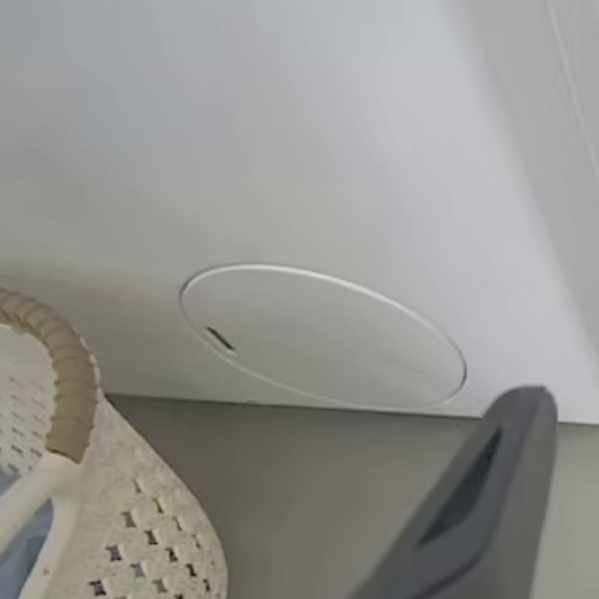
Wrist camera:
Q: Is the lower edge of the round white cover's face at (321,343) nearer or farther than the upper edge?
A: farther
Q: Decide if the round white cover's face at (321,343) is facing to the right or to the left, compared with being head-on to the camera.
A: left
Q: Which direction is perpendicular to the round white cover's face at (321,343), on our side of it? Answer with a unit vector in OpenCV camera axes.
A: [-0.35, 0.83, -0.44]
